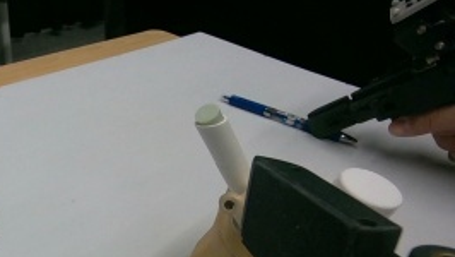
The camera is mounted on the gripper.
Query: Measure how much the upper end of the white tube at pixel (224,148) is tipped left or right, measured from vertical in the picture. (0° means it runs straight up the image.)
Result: left by 26 degrees
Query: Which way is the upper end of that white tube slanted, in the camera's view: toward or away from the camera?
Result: toward
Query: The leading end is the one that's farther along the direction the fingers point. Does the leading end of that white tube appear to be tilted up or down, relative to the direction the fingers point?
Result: down
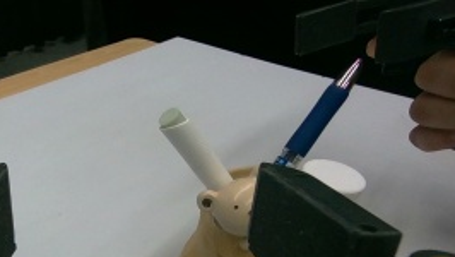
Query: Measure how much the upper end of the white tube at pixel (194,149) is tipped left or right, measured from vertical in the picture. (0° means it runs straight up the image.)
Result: left by 37 degrees
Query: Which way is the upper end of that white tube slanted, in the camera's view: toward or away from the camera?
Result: toward
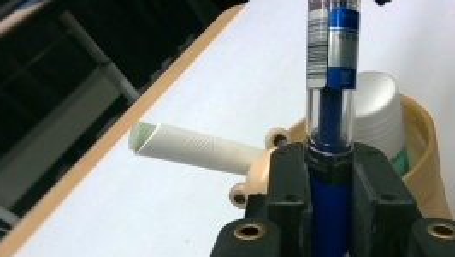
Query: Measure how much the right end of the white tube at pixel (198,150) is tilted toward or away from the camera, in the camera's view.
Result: away by 20 degrees
